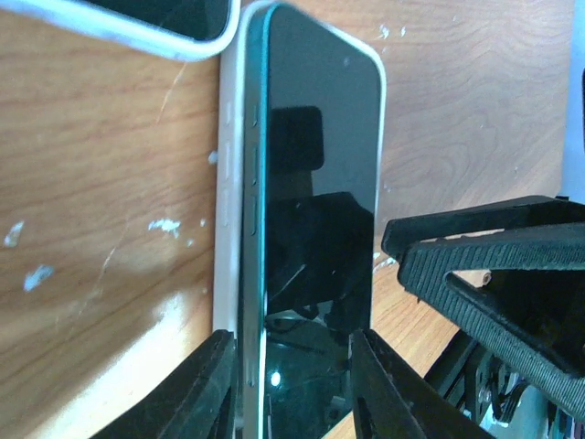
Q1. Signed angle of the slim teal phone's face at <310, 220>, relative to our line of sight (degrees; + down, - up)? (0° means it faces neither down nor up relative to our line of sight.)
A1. 5

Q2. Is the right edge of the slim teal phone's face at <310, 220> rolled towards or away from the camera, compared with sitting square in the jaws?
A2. away from the camera

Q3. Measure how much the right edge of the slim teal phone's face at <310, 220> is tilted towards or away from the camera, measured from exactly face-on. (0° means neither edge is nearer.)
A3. 48° away from the camera

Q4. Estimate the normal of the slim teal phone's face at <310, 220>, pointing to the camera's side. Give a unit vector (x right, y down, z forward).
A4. [0.71, 0.06, -0.70]

